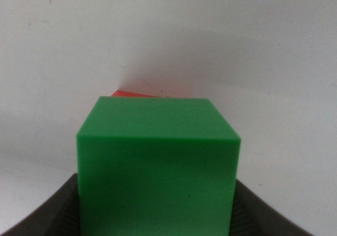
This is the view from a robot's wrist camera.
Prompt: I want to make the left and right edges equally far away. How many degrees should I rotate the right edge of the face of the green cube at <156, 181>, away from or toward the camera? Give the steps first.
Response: Normal (right, down, forward): (0.06, 0.21, -0.97)
Result: turn it 1 degree toward the camera

